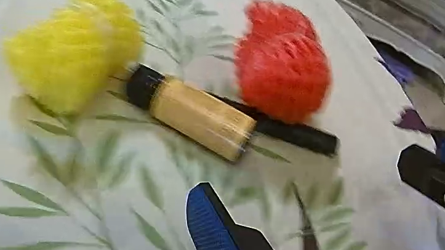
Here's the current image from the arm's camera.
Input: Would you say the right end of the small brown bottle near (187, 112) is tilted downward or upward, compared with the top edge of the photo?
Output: down
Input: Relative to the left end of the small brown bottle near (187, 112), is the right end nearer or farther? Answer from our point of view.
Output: nearer
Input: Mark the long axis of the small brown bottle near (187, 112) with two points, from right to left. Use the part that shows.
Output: (245, 146) and (128, 79)
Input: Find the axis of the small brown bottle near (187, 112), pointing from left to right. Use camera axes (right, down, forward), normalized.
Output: [0.87, 0.49, -0.09]
